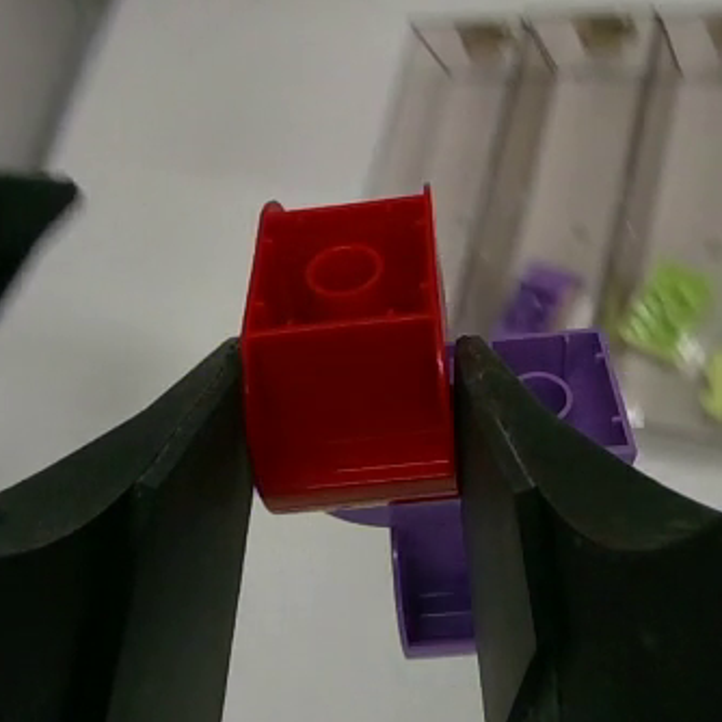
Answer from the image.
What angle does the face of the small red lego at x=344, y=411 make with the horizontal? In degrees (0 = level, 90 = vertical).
38 degrees
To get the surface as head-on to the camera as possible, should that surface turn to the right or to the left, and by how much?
Turn it right by 5 degrees
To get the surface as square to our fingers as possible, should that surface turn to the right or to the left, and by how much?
Turn it right by 2 degrees
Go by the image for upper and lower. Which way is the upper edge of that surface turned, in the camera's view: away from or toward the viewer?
Toward
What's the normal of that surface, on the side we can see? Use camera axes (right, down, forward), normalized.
(-0.06, 0.27, -0.96)
